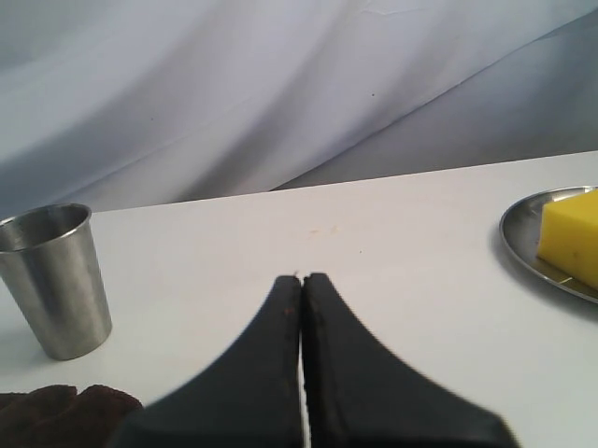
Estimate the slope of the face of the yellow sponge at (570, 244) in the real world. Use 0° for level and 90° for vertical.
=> 90°
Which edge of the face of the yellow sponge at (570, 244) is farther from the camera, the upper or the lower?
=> the lower edge
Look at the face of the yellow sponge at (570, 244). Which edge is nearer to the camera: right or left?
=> the right edge
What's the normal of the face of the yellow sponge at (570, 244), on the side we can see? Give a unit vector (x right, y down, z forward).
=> x=-0.93, y=0.26, z=-0.26
